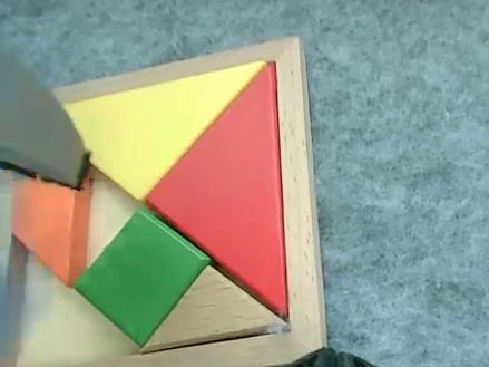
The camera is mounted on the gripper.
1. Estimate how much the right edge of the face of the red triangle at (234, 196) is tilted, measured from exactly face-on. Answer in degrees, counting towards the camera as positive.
25
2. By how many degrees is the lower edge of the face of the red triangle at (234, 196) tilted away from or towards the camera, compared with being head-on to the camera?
27 degrees towards the camera
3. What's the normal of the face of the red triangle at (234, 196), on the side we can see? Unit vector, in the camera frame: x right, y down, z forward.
(-0.37, -0.45, -0.81)
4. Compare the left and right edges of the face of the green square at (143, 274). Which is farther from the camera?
The left edge
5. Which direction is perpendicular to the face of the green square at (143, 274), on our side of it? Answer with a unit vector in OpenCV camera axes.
(-0.40, -0.43, -0.81)
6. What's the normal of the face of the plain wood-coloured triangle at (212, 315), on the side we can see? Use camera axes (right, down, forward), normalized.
(-0.38, -0.42, -0.82)
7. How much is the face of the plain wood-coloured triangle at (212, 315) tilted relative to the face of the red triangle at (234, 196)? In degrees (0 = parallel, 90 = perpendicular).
2 degrees
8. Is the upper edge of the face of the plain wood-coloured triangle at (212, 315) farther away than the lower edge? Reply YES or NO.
YES
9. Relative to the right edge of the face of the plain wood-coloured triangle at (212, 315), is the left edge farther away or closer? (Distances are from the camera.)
Farther away
